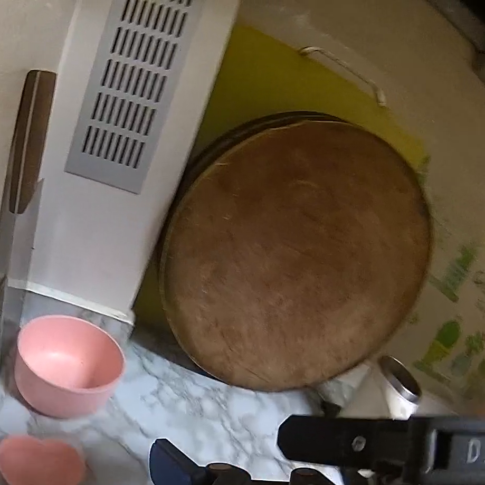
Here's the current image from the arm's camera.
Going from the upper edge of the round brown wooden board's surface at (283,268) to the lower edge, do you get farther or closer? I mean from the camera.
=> farther
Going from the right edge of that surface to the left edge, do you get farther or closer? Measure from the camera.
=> closer
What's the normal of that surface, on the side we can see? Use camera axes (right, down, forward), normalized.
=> (0.28, 0.45, -0.85)
